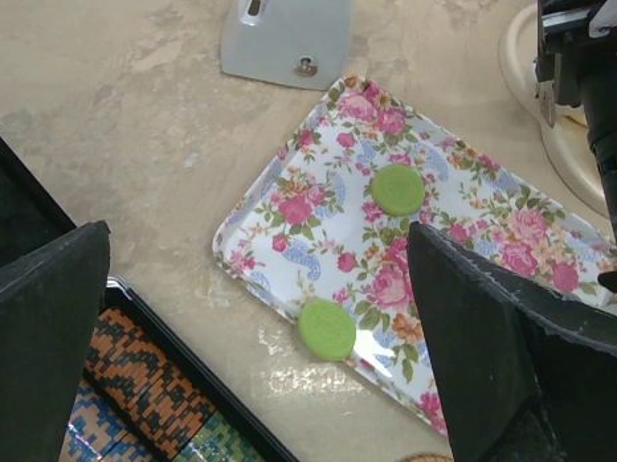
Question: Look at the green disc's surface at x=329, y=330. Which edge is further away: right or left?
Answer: right

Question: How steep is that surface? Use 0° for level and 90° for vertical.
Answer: 13 degrees

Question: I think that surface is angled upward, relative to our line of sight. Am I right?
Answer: yes

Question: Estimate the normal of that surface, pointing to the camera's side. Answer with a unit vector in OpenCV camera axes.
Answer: (0.31, -0.44, -0.84)

